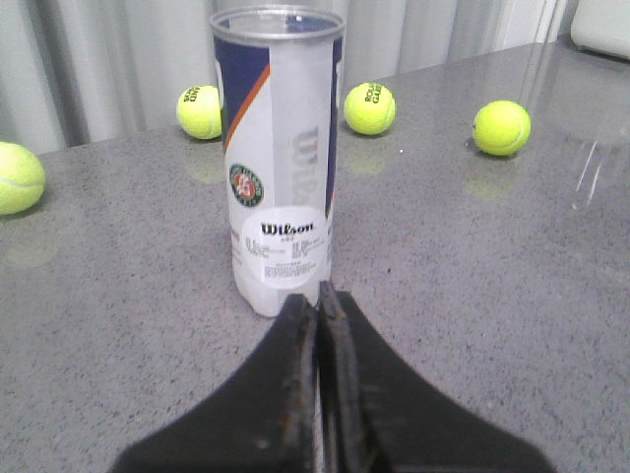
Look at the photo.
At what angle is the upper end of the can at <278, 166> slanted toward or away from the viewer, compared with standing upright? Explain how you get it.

Ends: upper <283, 5>; lower <273, 315>
Axis, lower to upper (right, down, forward): (0.07, -0.80, -0.59)
Up: (0.03, -0.81, -0.59)
Result: 0 degrees.

